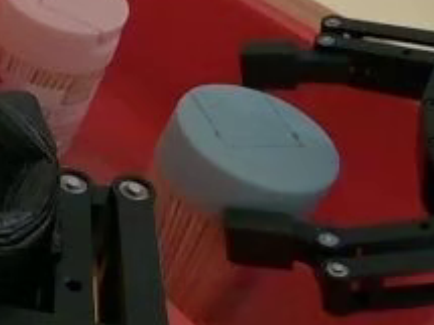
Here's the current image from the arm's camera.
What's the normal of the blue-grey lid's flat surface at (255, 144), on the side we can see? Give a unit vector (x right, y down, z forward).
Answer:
[0.37, -0.66, -0.65]
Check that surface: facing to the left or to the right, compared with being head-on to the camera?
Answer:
Right.
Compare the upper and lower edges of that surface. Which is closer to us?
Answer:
Lower.
